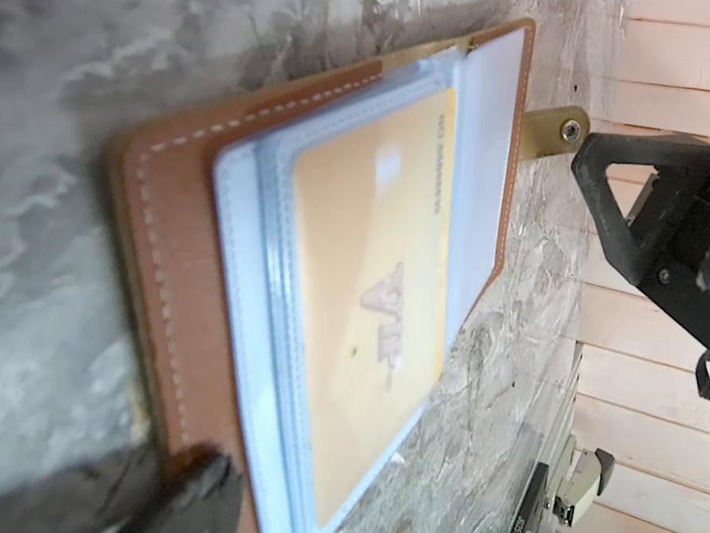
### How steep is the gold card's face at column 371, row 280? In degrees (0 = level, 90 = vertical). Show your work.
Normal (right, down, forward): [0.80, 0.28, -0.52]
Up: [0.83, 0.25, -0.50]
Result: 3 deg

